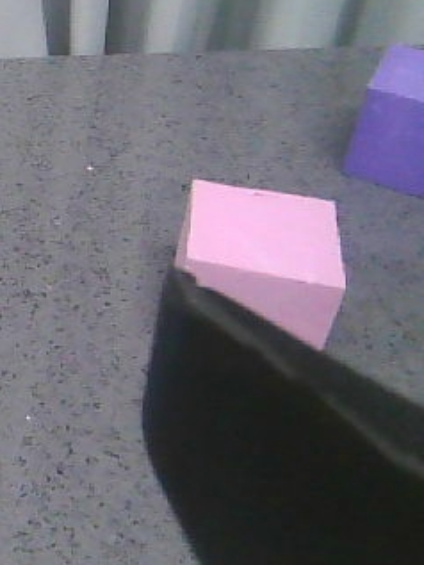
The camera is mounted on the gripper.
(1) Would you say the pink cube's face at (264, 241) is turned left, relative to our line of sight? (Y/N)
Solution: N
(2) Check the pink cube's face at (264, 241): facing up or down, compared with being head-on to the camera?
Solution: Up.
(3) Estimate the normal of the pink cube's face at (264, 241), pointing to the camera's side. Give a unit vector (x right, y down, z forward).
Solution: x=0.19, y=-0.72, z=-0.67
